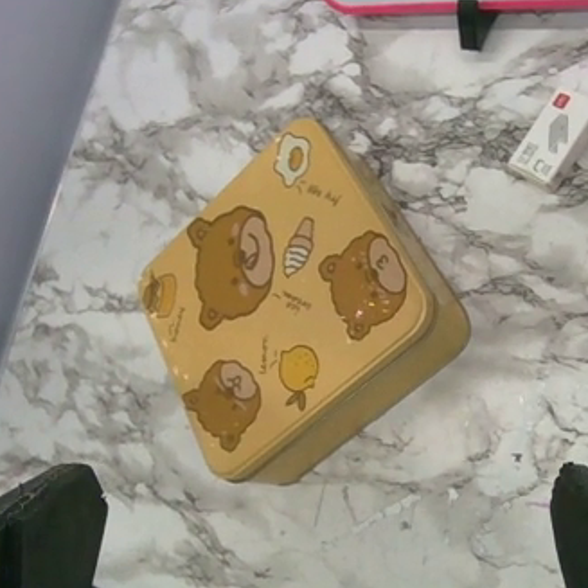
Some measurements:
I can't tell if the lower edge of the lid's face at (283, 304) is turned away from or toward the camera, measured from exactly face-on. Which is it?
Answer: toward
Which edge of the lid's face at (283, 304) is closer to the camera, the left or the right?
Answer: right
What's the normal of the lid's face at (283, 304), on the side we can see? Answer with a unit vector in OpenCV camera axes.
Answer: (-0.60, -0.26, -0.76)
